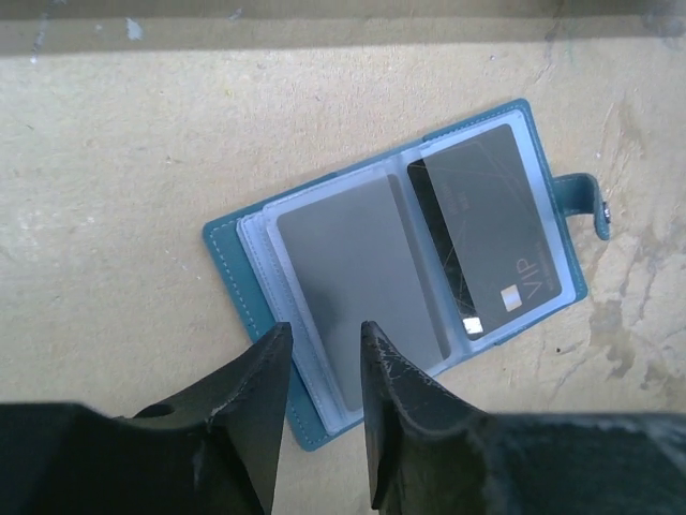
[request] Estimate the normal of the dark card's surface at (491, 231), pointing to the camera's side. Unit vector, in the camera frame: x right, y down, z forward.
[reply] x=0.28, y=0.05, z=-0.96
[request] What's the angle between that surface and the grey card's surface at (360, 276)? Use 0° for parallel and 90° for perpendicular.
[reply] 3°
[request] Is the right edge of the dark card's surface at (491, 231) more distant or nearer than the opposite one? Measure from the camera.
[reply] more distant
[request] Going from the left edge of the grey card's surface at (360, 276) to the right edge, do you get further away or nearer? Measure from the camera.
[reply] further away
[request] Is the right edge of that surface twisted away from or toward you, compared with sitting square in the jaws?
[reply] away from me
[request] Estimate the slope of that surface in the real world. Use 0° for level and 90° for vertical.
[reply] 2°
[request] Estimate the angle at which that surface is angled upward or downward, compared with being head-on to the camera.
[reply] downward by 8°
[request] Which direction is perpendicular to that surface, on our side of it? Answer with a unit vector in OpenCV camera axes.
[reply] x=0.31, y=0.09, z=-0.95
